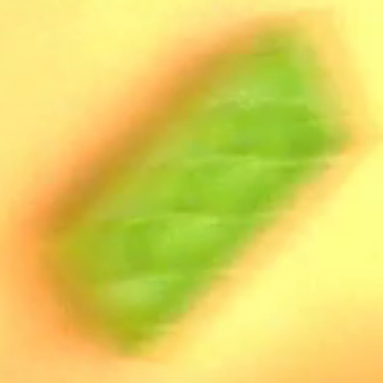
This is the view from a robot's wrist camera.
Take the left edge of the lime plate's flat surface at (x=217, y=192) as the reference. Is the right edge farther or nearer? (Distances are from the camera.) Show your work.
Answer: Normal (right, down, forward): x=0.73, y=-0.06, z=-0.68
Result: Farther.
